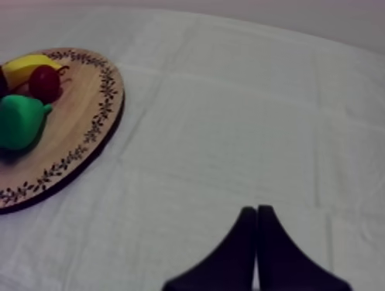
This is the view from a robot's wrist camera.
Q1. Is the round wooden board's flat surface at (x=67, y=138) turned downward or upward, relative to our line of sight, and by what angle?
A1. upward by 46 deg

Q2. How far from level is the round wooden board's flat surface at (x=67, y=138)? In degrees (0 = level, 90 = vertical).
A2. 3 deg

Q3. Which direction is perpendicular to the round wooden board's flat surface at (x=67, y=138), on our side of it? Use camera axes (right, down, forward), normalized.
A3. (0.03, -0.68, -0.73)

